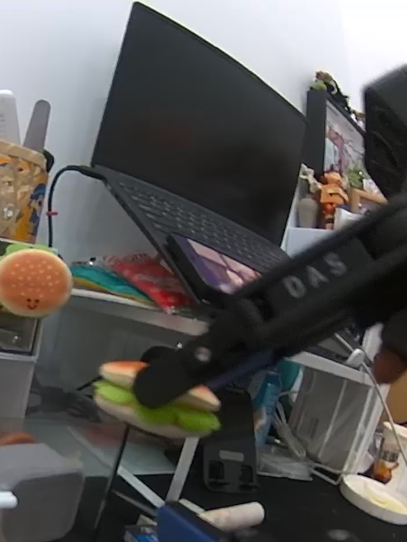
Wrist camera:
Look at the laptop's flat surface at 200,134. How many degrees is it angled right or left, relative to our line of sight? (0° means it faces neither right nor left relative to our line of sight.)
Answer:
43 degrees right
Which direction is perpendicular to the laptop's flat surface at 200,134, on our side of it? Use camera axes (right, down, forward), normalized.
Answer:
(0.67, 0.17, -0.72)
